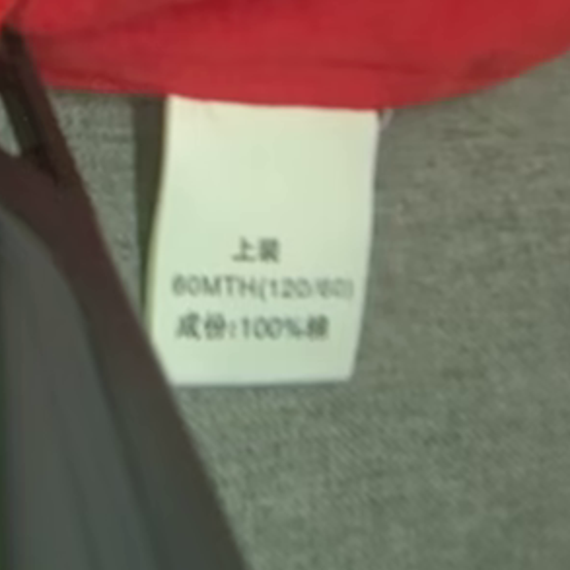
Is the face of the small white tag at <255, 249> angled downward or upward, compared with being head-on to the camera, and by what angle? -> 4° down
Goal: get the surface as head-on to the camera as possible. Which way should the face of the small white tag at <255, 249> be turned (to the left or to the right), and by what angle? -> turn it 32° left
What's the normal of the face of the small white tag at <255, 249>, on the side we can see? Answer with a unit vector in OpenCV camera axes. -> (0.54, 0.09, -0.83)
